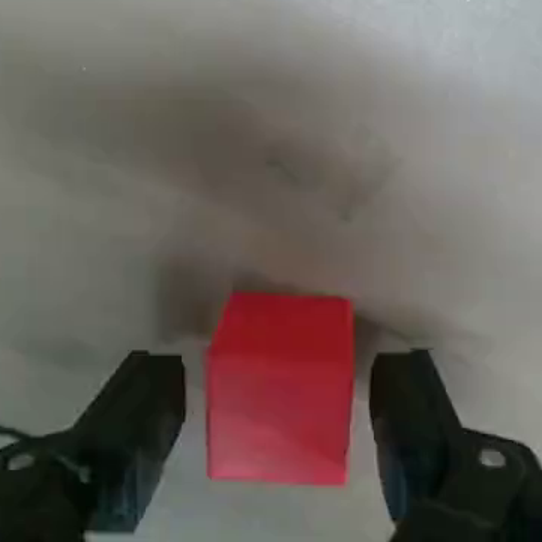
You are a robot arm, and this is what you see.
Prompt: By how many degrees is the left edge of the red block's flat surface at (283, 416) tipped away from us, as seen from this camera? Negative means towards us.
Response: 4

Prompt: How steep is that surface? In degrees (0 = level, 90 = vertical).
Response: 4°.

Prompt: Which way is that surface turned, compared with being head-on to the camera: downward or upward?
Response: Down.

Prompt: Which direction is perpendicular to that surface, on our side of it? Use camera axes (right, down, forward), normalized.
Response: (-0.08, 0.33, -0.94)

